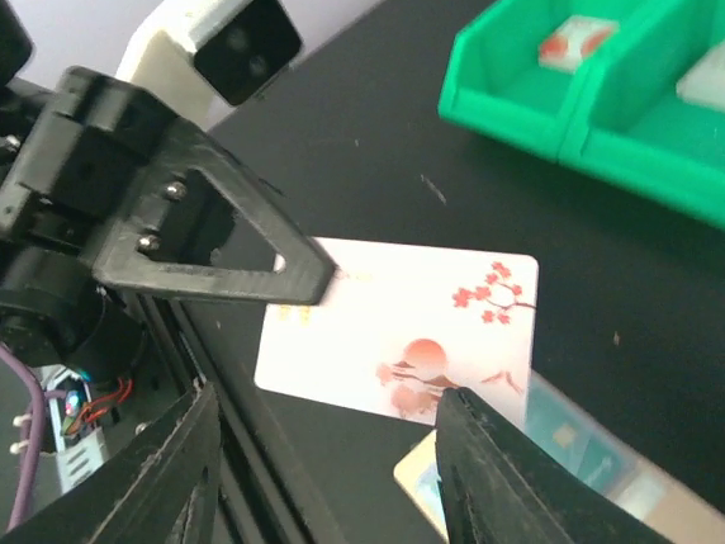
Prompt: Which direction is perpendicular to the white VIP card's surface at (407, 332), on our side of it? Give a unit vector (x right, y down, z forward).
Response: (-0.26, -0.18, -0.95)

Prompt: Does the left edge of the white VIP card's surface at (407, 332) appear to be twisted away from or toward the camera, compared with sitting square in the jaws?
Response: Away

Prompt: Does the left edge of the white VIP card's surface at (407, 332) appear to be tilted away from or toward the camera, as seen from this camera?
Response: Away

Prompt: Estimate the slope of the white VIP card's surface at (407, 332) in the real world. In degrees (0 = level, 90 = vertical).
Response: 24°

